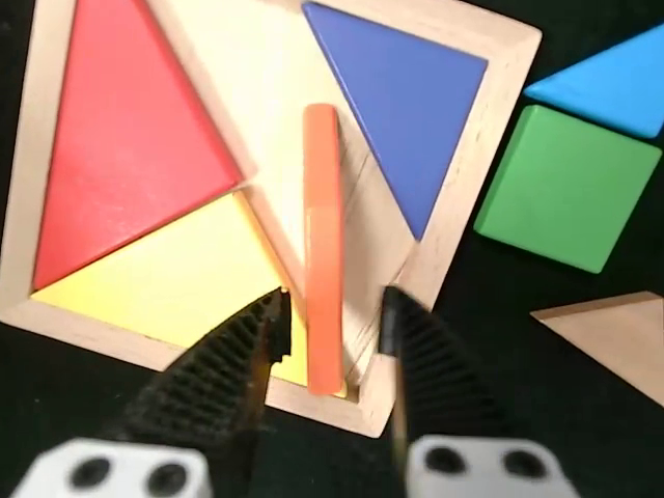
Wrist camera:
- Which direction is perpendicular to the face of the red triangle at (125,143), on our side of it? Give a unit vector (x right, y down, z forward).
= [-0.03, 0.24, -0.97]
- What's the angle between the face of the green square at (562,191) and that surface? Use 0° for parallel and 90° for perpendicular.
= 4°
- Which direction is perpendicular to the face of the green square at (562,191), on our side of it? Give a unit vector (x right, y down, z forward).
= [-0.10, 0.24, -0.97]
